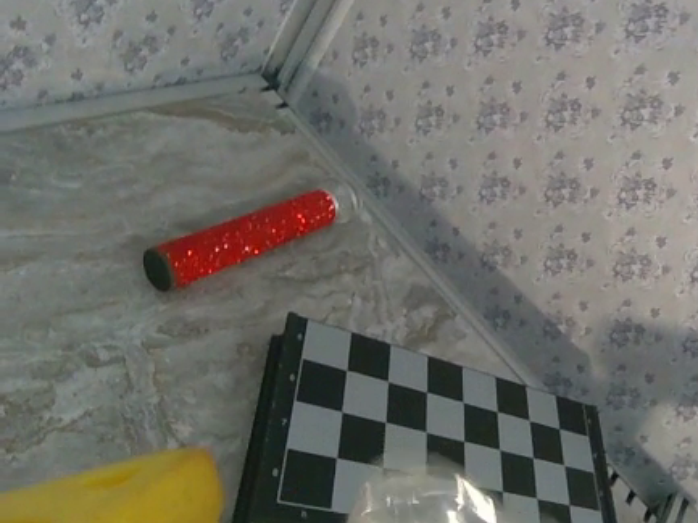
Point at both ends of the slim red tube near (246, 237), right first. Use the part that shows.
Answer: (336, 202) and (147, 276)
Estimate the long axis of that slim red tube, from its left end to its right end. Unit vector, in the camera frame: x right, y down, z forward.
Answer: (0.67, -0.35, 0.66)
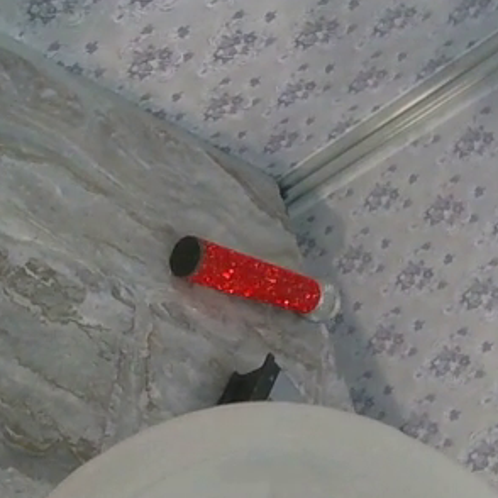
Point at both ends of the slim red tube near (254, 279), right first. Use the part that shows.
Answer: (337, 306) and (171, 251)
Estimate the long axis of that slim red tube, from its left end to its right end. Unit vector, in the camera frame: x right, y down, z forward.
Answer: (0.62, 0.24, 0.74)
